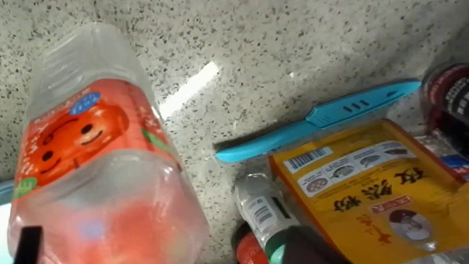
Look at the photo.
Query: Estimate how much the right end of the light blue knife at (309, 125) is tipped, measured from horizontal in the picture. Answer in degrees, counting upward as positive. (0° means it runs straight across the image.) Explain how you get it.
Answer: Ends: right (419, 79); left (219, 162)
Result: 23
